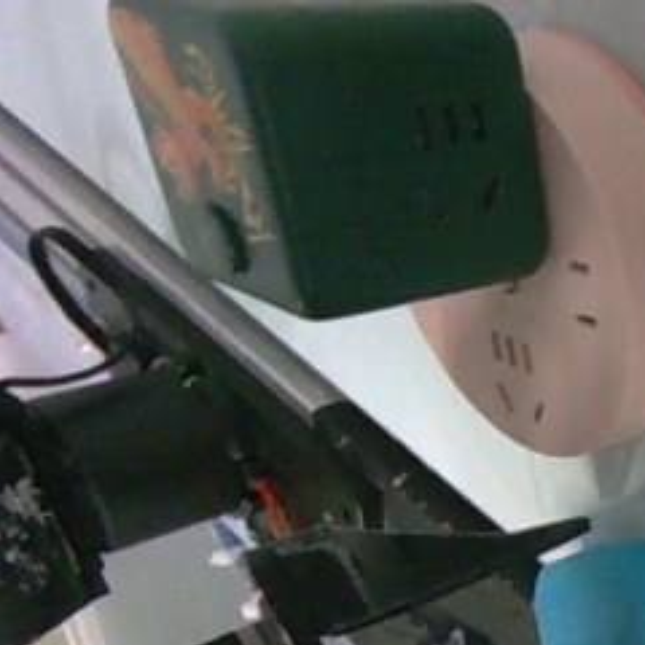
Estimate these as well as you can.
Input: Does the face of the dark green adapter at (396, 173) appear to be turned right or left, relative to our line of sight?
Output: Right.
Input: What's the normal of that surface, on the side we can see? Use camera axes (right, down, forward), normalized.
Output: [0.42, 0.20, -0.89]
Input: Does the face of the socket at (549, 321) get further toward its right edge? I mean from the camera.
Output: No.
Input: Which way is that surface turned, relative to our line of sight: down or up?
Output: Down.
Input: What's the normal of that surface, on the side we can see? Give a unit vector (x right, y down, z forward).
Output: [-0.86, 0.30, -0.41]
